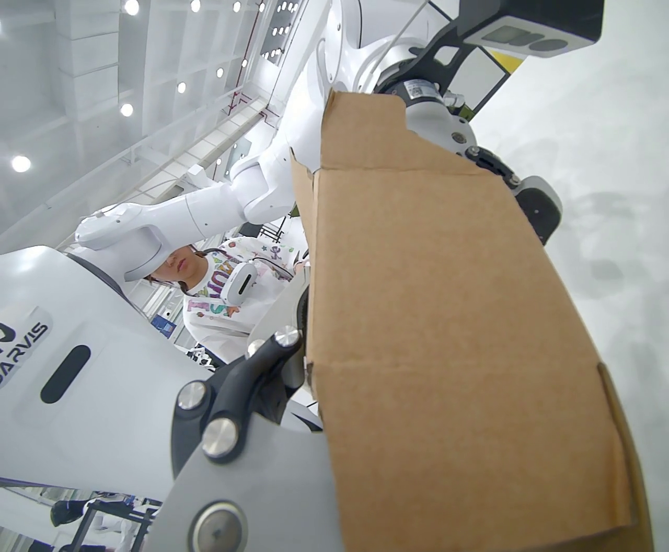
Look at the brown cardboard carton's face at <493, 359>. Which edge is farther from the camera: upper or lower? Upper.
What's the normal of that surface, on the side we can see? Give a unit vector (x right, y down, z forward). [-0.02, -0.51, -0.86]
